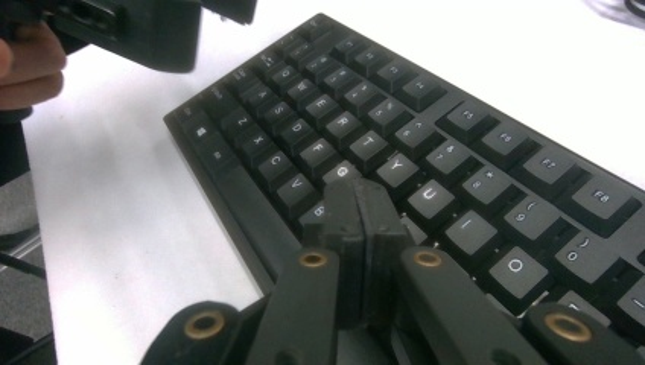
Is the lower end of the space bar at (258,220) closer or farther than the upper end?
closer

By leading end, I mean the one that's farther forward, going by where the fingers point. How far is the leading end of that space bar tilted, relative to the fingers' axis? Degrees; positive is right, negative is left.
-37

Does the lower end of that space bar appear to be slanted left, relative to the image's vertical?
no

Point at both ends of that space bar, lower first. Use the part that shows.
(291,268) and (226,171)

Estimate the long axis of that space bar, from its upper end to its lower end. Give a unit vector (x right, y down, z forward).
(0.56, 0.61, -0.57)

